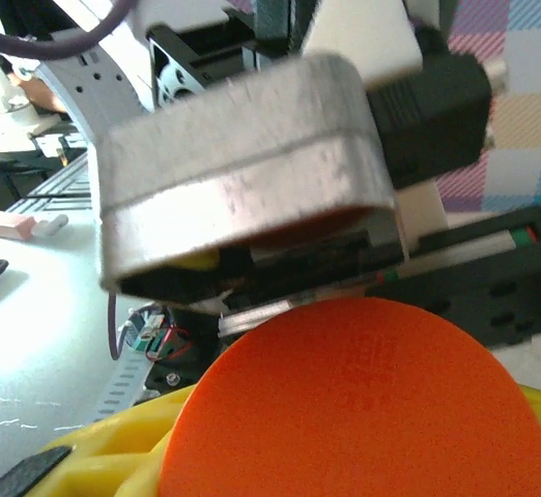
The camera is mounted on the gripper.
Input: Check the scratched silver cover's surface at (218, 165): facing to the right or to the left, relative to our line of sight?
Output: Left
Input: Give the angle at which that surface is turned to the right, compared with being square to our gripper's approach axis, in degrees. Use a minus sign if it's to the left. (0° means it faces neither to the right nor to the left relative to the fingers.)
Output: -16
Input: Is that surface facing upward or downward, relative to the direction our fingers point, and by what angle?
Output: Up by 39°
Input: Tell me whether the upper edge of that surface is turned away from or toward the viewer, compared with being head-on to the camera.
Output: Away
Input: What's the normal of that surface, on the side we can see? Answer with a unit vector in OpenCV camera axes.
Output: [-0.36, -0.22, -0.91]
